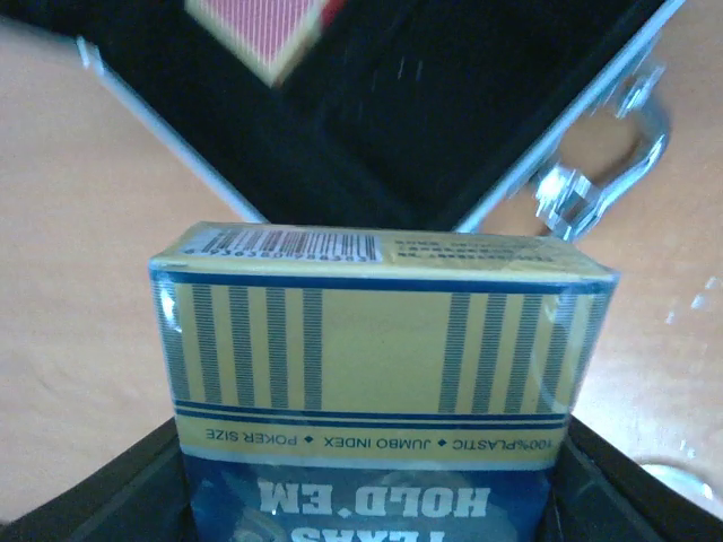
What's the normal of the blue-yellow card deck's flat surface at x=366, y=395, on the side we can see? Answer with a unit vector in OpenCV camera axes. x=0.02, y=0.32, z=-0.95
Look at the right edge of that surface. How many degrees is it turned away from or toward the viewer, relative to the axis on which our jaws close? away by 2°
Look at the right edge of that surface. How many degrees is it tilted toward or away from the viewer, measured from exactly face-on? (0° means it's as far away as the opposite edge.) away by 2°
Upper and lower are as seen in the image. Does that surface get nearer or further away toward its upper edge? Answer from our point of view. nearer
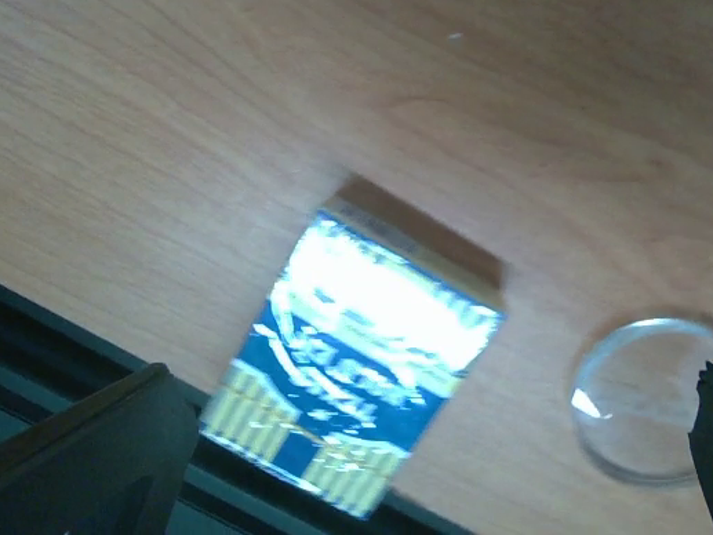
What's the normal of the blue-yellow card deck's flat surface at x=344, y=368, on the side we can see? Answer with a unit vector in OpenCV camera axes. x=-0.19, y=0.34, z=-0.92
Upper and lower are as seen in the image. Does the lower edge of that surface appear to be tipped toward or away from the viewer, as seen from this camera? away
